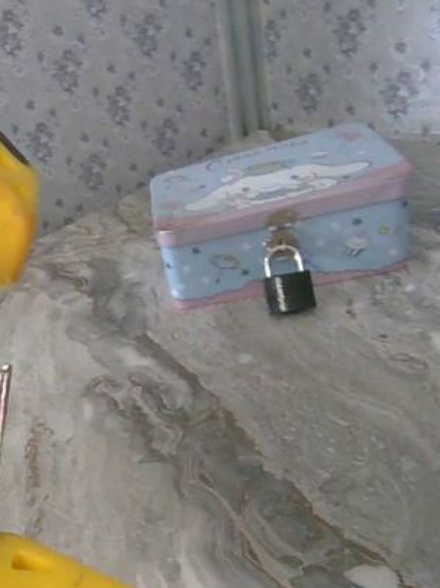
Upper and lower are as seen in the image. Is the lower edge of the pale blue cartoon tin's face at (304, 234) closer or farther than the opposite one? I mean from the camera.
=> farther
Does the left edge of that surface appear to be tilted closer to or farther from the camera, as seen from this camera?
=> closer to the camera
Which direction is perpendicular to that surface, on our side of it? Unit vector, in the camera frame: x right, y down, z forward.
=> (0.14, 0.60, -0.79)
